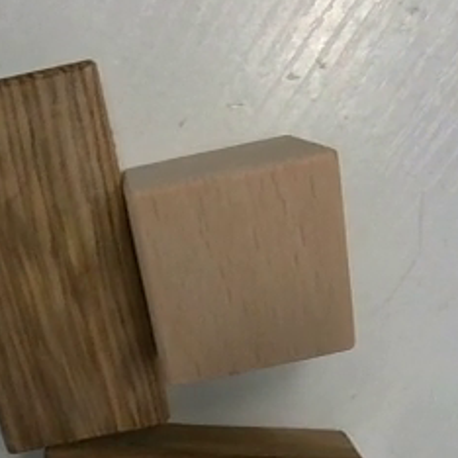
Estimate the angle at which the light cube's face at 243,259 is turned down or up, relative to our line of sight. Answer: down by 11 degrees
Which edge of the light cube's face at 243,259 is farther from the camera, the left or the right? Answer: the right edge
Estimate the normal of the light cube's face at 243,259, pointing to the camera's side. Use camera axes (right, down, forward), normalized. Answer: x=0.15, y=0.16, z=-0.98
